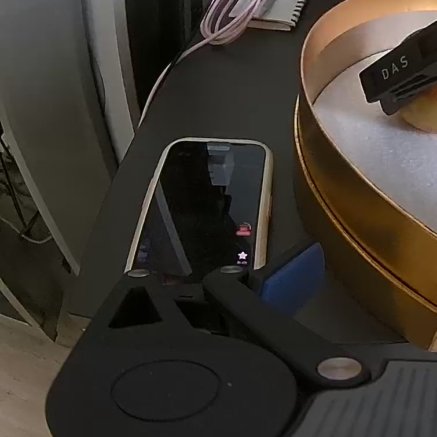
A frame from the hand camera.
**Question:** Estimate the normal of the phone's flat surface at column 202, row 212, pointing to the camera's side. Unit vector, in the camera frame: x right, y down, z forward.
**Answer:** x=-0.13, y=-0.65, z=-0.75

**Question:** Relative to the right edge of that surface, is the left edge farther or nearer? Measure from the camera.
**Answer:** Farther

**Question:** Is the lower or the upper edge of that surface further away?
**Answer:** The upper edge

